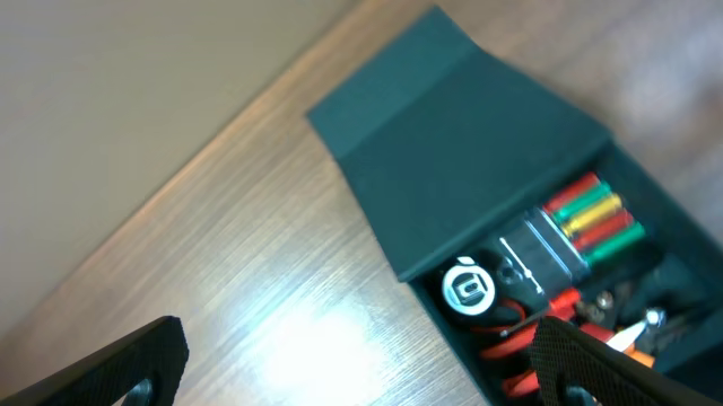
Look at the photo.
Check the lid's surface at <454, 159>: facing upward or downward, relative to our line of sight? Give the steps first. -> Normal (right, down, forward): x=-0.53, y=-0.49, z=-0.69
Result: upward
